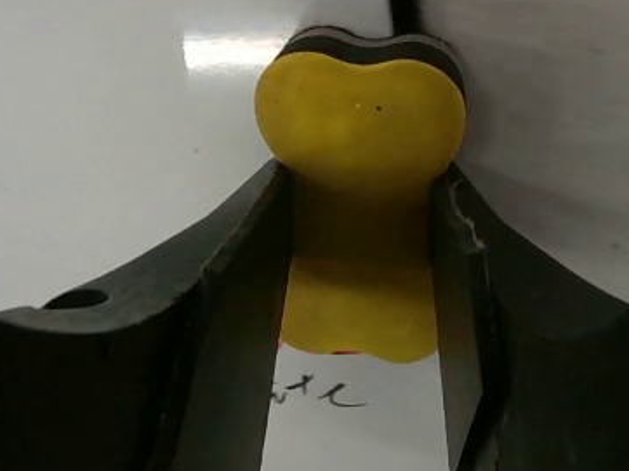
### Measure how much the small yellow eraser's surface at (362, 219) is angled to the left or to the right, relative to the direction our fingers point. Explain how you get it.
Normal (right, down, forward): x=-0.16, y=0.55, z=-0.82
Fingers: x=0.07, y=-0.88, z=0.47
Result: left by 4°

